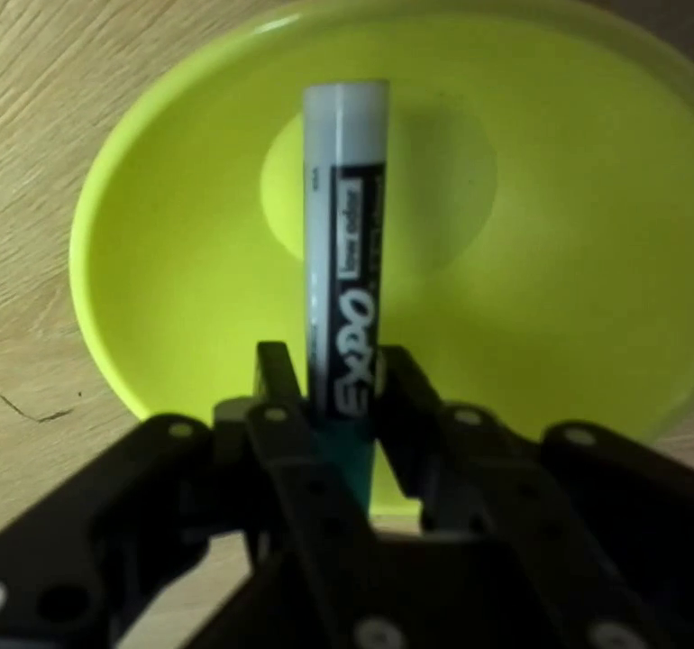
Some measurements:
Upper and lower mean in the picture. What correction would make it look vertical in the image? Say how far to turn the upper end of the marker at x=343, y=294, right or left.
Turn it 1 degree left
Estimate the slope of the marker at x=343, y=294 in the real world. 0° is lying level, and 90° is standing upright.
20 degrees
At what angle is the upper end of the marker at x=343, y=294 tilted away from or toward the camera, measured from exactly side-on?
19 degrees toward
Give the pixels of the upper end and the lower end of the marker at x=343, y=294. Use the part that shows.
x=348, y=82 and x=339, y=499
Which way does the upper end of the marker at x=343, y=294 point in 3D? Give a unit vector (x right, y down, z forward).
[0.02, -0.94, -0.33]
